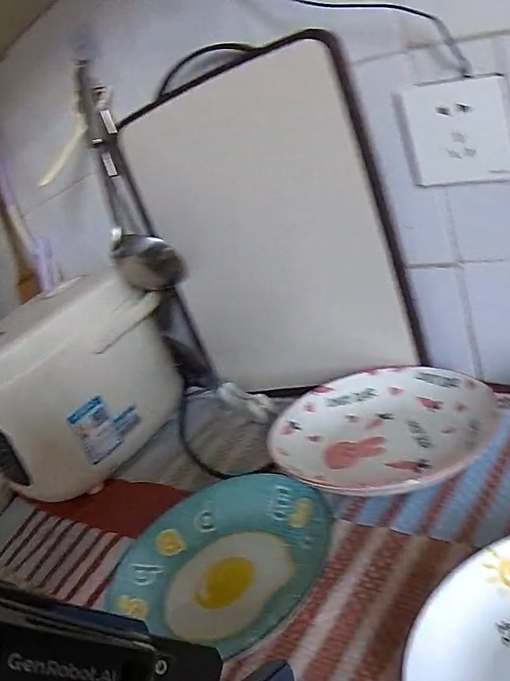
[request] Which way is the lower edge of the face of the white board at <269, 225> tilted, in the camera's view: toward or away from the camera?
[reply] Away from the camera
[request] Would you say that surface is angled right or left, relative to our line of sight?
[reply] Left
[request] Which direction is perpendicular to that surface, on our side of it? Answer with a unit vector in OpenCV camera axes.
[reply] [-0.52, 0.47, -0.71]
